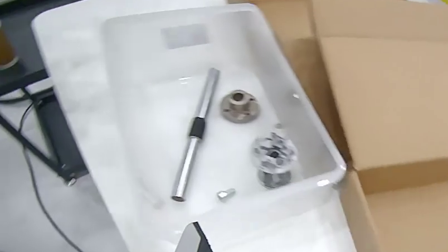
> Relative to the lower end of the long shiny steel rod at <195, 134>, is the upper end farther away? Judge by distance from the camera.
Yes.
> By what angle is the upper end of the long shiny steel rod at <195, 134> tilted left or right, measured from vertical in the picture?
16° right.
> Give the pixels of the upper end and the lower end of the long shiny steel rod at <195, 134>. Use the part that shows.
<214, 68> and <177, 201>
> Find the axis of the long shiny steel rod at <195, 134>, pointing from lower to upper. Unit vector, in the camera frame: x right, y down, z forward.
[0.19, -0.79, 0.58]
